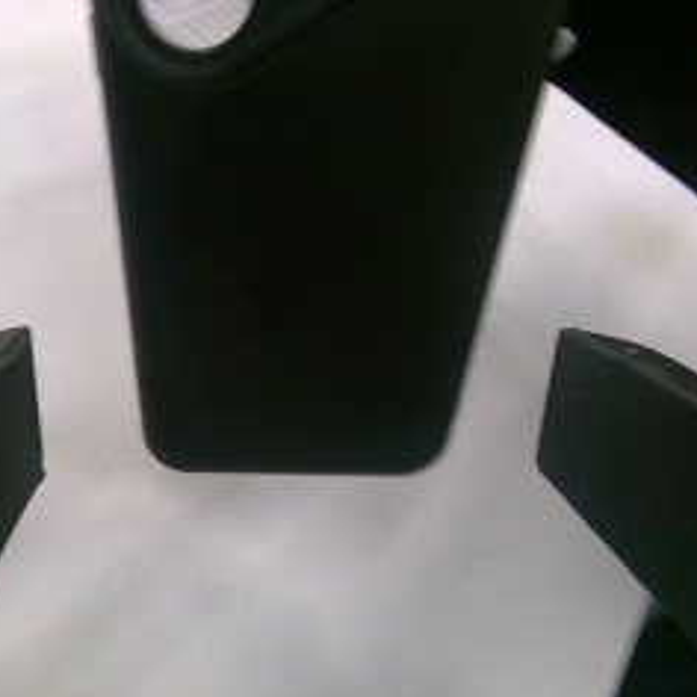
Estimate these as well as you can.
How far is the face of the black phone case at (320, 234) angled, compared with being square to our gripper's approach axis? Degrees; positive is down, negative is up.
20

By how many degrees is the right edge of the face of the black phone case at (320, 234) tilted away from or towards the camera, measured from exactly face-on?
6° away from the camera

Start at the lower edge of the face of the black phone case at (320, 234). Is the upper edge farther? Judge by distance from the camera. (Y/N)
N

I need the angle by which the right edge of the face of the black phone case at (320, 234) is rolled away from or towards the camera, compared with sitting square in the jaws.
1° towards the camera

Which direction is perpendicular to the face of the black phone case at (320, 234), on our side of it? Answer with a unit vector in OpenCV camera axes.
x=0.13, y=0.60, z=-0.79

